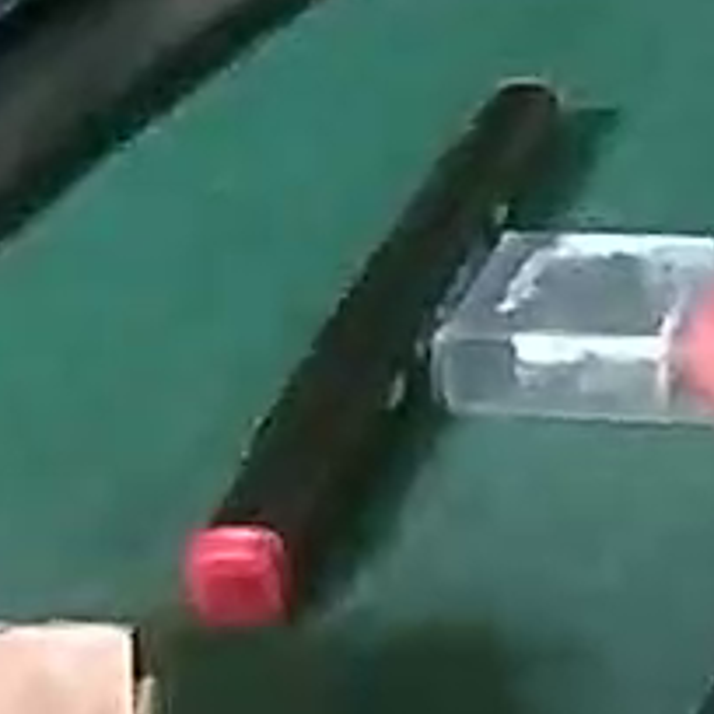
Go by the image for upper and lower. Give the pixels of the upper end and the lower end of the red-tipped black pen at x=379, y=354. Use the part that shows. x=543, y=83 and x=229, y=634
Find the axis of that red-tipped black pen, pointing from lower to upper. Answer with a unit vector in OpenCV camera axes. x=0.29, y=-0.54, z=0.79
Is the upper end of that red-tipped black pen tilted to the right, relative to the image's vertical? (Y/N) Y
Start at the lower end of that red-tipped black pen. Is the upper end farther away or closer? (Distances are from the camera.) farther away
